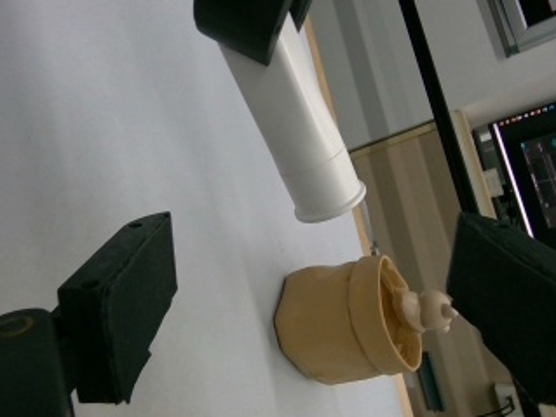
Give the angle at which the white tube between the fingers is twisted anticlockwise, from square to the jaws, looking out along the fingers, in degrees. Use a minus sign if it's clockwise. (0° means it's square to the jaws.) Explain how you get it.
Ends: lower (336,216); upper (255,29)
Axis, upper to lower (right, down, forward): x=0.41, y=0.84, z=0.35
Fingers: x=0.00, y=-0.31, z=0.95
Result: 25
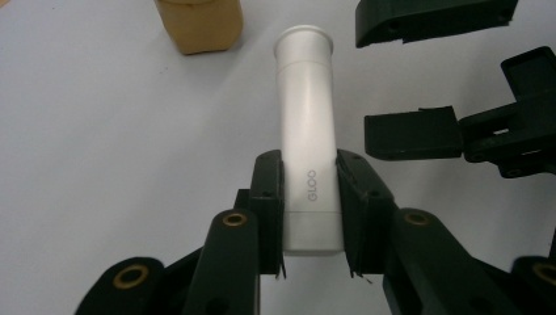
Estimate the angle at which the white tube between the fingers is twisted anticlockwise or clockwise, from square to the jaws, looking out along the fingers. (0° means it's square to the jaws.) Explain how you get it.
Ends: upper (298,25); lower (318,254)
Axis, lower to upper (right, down, forward): x=-0.04, y=-0.95, z=0.32
Fingers: x=0.00, y=-0.30, z=0.95
Result: anticlockwise by 3°
